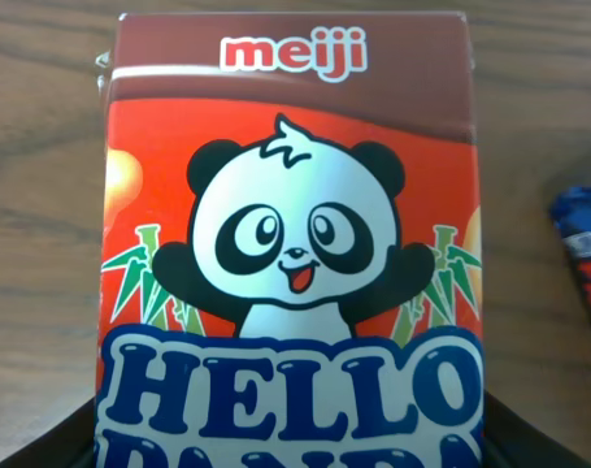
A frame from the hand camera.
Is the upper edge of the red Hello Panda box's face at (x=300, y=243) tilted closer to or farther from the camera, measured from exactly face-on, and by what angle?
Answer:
farther from the camera by 8°
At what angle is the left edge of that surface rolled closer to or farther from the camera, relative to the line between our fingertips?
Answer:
0°
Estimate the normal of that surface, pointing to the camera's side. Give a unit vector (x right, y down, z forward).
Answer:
[0.01, -0.16, -0.99]
